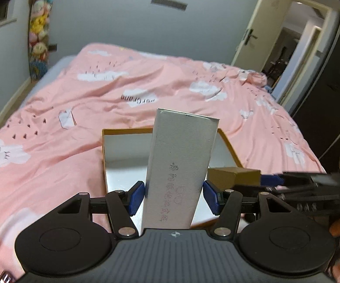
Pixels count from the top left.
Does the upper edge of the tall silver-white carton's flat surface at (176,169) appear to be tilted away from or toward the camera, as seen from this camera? toward
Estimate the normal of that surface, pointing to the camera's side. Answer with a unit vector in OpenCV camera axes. [-0.01, 0.22, -0.97]
